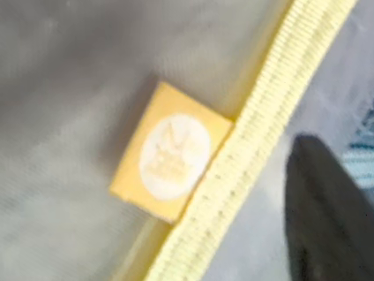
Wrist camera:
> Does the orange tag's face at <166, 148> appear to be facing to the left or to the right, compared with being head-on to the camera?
To the right
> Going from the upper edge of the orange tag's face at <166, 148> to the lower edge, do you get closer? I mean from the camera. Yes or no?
No
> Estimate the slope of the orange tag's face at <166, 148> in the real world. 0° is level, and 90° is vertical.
10°
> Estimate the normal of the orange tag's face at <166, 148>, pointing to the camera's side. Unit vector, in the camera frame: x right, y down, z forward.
(0.40, 0.55, -0.73)
